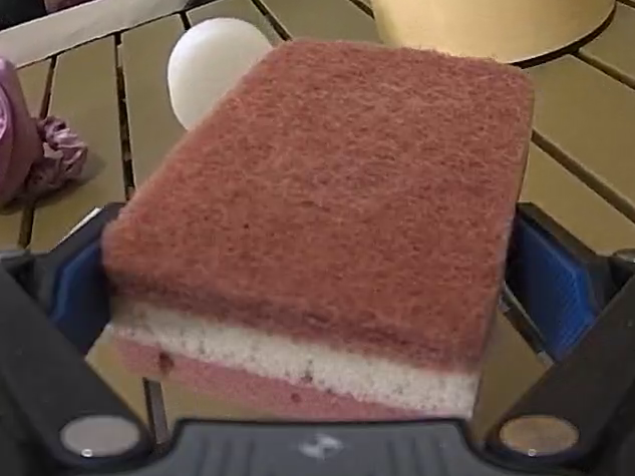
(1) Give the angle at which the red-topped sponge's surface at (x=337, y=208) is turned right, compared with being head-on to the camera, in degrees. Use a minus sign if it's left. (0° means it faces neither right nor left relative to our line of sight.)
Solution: 1
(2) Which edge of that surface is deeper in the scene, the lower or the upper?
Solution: the upper edge
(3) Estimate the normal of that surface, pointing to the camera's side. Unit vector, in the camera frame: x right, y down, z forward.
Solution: (0.00, -0.68, -0.73)
